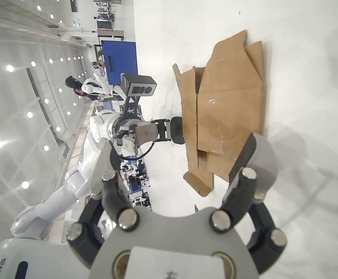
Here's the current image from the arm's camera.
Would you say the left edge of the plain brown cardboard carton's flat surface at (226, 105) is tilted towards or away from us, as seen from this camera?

Away from us.

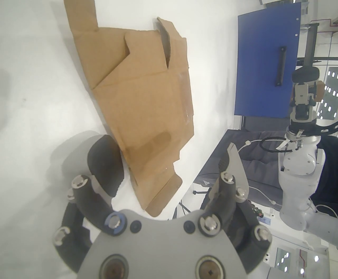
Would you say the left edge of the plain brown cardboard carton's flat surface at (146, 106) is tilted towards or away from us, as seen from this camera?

Towards us.

